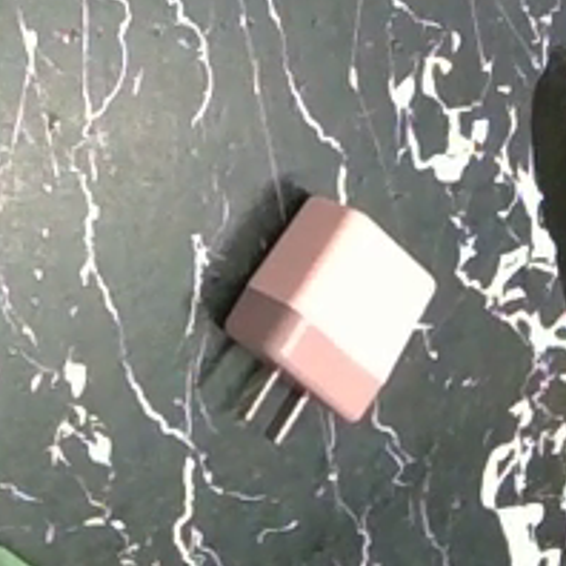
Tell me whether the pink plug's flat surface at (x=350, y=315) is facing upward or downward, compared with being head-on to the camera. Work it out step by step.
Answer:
Normal (right, down, forward): [0.59, 0.23, -0.78]
Result: down
